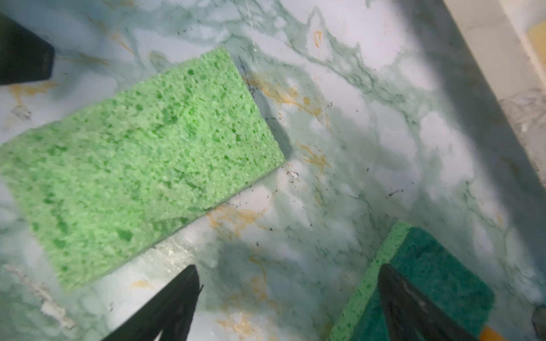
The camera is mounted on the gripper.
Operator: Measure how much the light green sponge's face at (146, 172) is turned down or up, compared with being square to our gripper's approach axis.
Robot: up by 31°
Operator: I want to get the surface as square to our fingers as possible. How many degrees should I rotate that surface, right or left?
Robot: turn it left by 11°
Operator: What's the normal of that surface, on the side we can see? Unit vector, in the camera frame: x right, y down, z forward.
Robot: x=0.10, y=-0.05, z=-0.99
